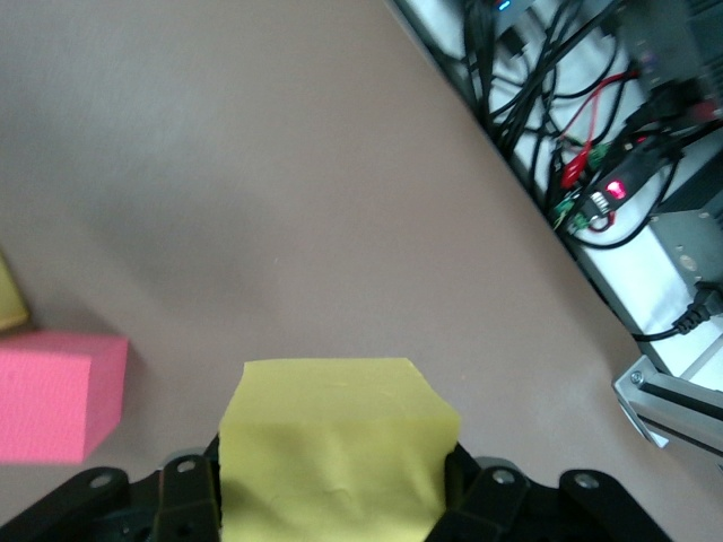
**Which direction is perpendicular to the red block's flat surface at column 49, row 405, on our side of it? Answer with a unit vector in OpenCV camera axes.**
x=0.20, y=0.02, z=-0.98

